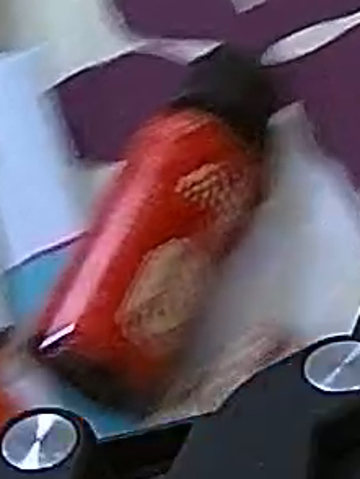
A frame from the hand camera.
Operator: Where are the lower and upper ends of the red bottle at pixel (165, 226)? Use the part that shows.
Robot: (84, 394) and (252, 59)
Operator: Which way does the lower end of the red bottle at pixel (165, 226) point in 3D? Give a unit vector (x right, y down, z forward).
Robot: (-0.42, 0.81, -0.42)
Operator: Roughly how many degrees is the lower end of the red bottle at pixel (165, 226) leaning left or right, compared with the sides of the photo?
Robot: Left by 27 deg.
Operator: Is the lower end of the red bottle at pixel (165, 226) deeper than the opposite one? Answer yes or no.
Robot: No.
